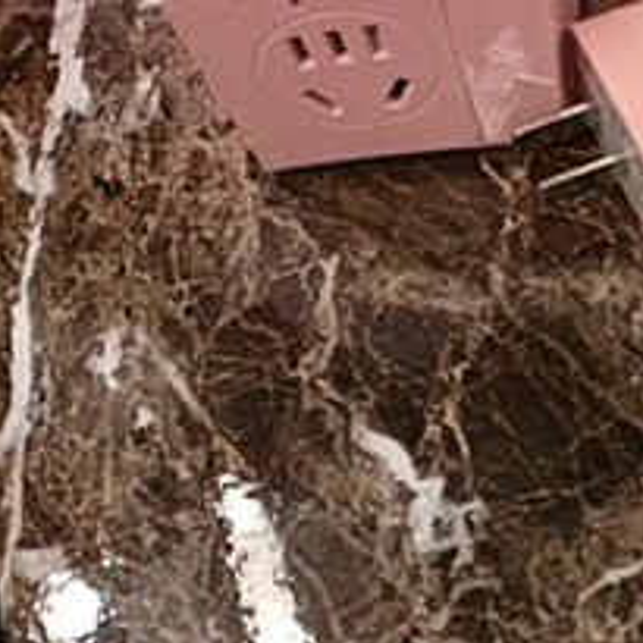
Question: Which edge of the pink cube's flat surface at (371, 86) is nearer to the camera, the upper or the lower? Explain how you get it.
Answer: Normal (right, down, forward): (-0.07, 0.89, -0.44)
Result: Upper

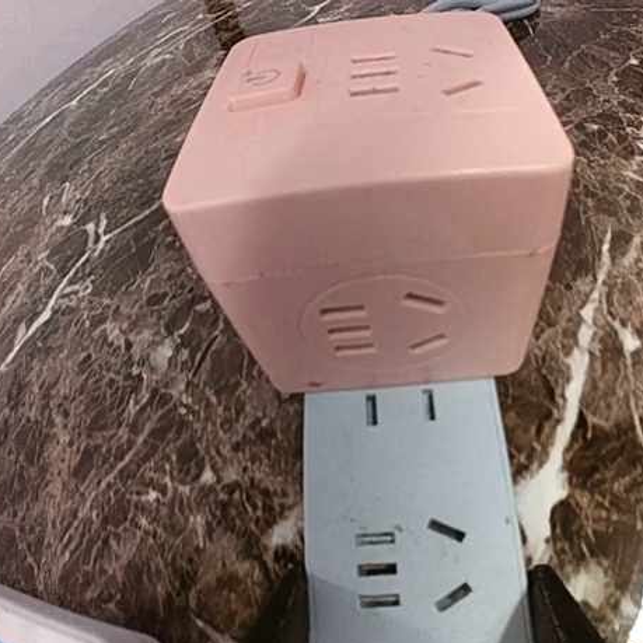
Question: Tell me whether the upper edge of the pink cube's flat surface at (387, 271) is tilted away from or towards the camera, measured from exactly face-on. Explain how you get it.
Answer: Normal (right, down, forward): (-0.05, 0.83, -0.56)
Result: Towards

